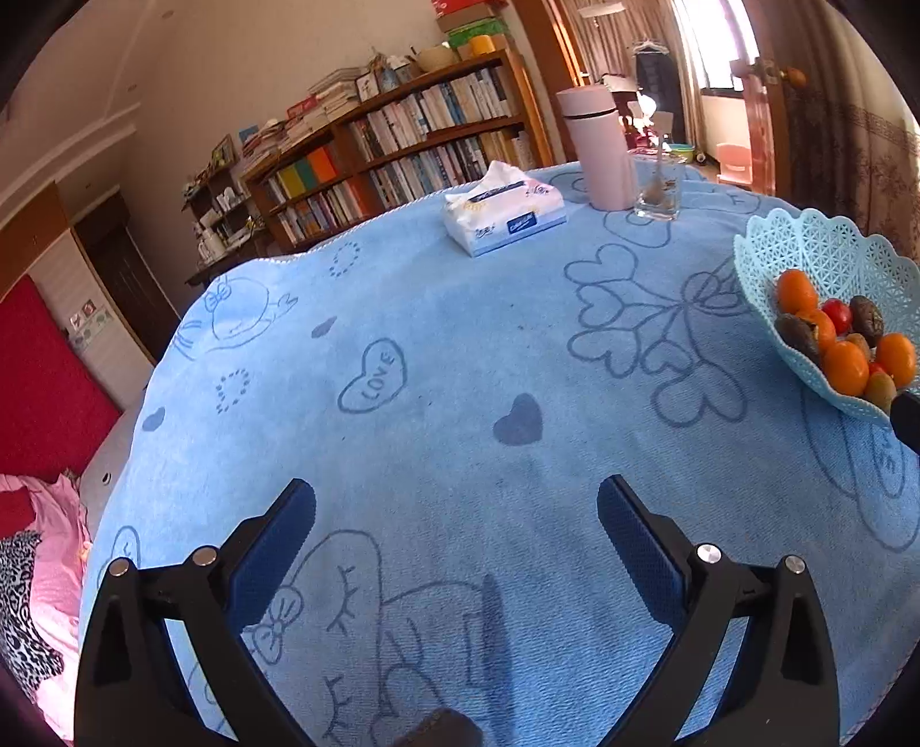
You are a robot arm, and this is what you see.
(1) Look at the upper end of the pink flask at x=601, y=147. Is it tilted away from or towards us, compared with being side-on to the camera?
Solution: towards us
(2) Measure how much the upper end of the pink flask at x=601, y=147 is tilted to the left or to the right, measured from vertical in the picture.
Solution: to the left by 15°
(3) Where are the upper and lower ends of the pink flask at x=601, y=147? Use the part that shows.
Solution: x=582, y=86 and x=616, y=210
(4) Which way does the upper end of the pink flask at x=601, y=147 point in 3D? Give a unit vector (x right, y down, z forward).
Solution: (-0.38, -0.66, -0.65)
